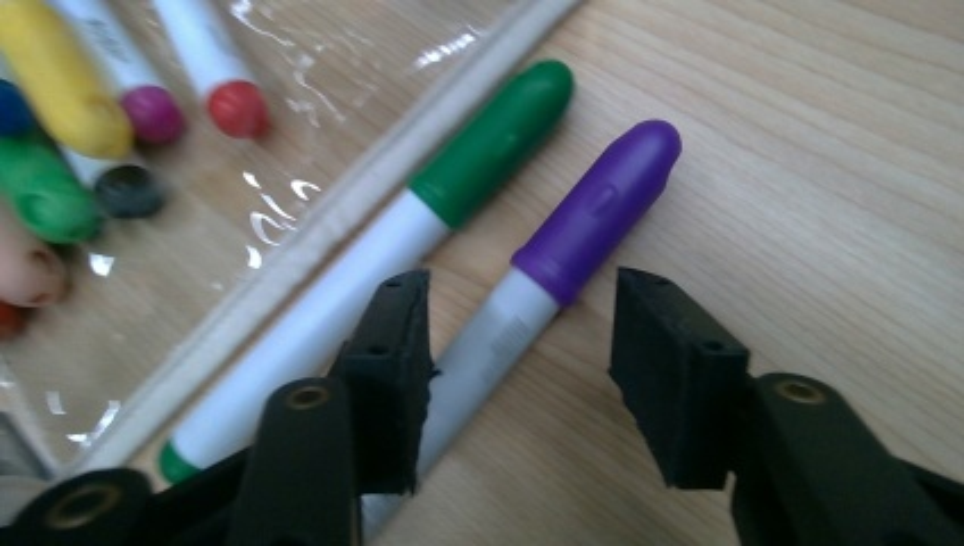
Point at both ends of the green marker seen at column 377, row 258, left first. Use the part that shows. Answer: column 162, row 474 and column 567, row 70
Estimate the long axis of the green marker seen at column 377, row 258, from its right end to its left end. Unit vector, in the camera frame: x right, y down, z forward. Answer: [-0.71, 0.70, 0.02]
